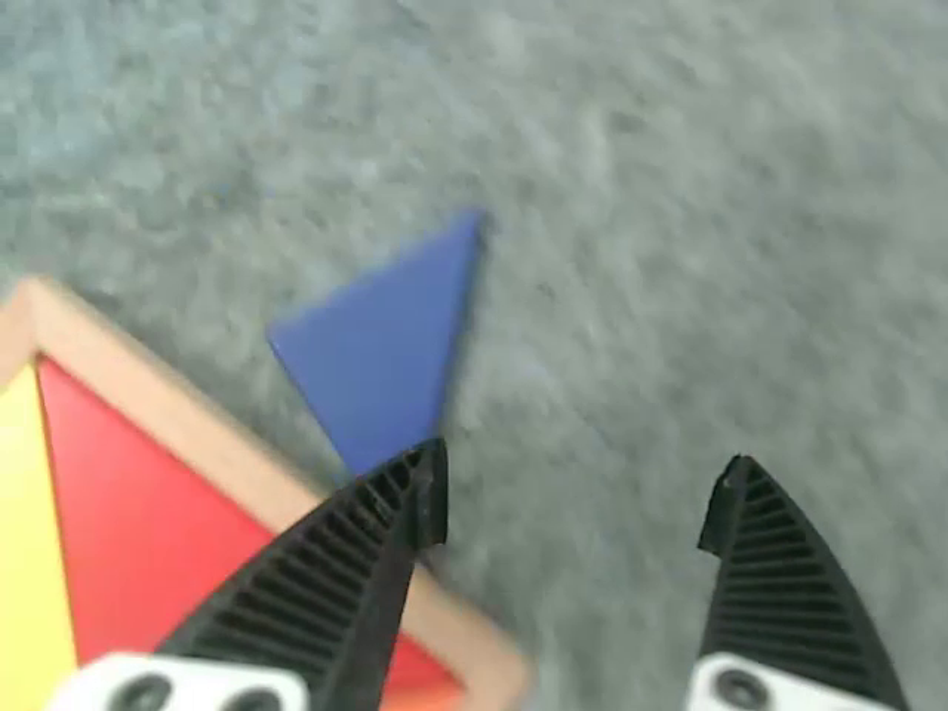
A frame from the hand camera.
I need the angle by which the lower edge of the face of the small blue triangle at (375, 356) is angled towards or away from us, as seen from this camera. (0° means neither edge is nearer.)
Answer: 0°
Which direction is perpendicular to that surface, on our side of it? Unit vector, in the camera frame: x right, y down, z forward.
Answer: [0.16, 0.00, -0.99]
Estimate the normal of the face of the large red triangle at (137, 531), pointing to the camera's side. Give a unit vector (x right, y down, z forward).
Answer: [0.07, 0.06, -1.00]
